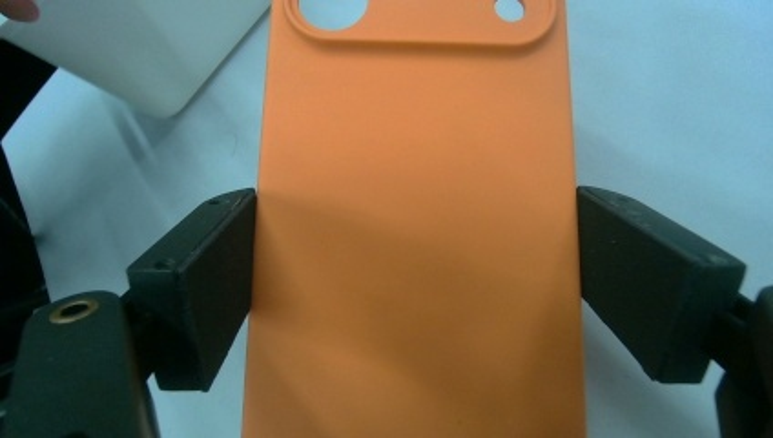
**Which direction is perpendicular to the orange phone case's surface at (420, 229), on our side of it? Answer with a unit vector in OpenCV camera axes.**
x=-0.01, y=-0.08, z=-1.00

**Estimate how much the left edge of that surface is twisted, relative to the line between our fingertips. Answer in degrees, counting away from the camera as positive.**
1

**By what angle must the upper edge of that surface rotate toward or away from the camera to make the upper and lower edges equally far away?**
turn it toward the camera by 3 deg

